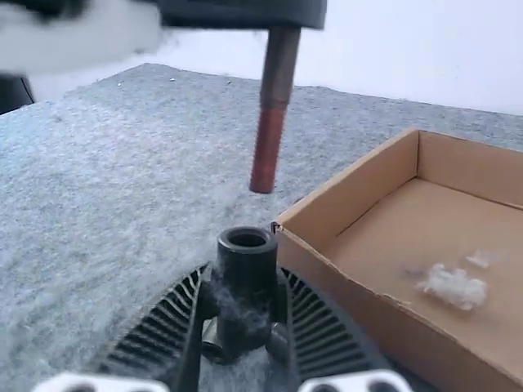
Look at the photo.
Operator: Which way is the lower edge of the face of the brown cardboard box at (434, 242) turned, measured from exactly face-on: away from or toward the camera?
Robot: toward
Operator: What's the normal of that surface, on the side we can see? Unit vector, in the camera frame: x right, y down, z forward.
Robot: (-0.10, -0.80, -0.60)
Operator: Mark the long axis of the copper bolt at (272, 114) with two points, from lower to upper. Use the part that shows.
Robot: (261, 193) and (284, 26)
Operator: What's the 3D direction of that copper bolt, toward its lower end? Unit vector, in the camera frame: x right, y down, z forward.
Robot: (-0.13, 0.95, 0.30)
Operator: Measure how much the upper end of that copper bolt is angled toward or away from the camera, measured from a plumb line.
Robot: 18° away
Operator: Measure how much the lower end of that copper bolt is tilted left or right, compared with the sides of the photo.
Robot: 8° left
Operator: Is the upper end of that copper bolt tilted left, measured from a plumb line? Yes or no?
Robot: no
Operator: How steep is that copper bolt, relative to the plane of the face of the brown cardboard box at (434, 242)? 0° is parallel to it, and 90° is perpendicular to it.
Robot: 66°
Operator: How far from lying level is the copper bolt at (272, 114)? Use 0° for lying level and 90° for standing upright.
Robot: 67°
